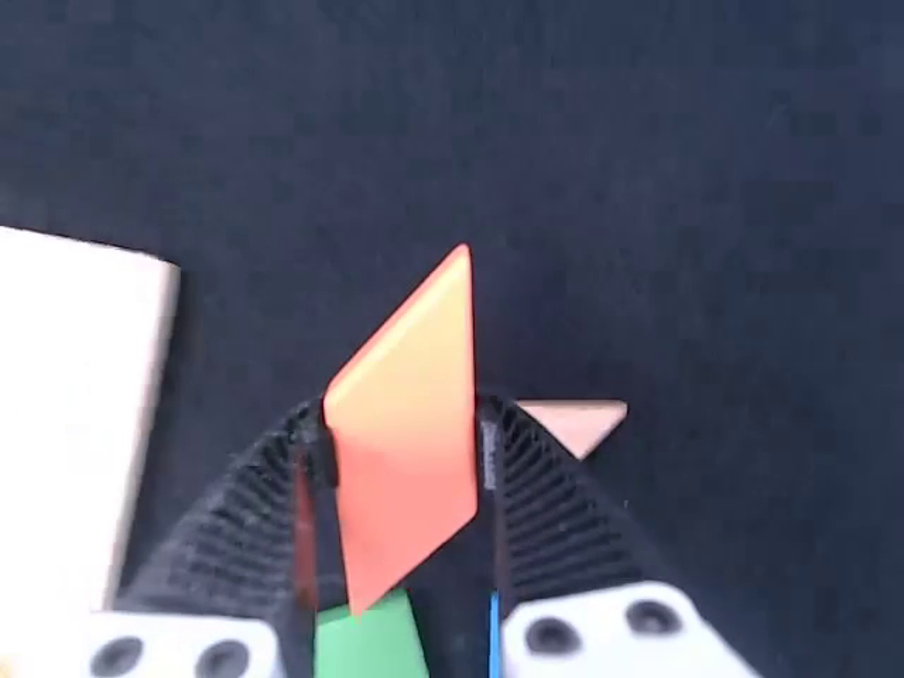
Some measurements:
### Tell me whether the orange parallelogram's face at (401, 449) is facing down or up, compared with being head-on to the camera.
down

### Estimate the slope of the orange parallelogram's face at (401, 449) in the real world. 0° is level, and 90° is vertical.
24°

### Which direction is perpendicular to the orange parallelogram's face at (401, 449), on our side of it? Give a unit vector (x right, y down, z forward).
x=-0.02, y=0.38, z=-0.92

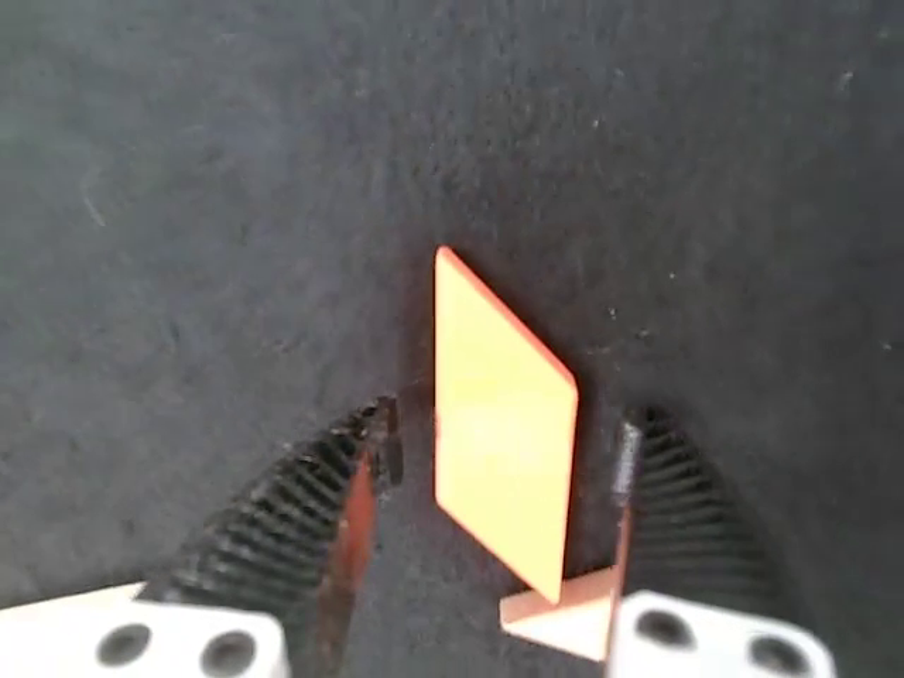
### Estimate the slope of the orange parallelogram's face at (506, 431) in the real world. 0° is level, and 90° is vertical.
5°

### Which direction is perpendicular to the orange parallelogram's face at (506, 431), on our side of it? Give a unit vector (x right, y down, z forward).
x=-0.17, y=0.36, z=-0.92

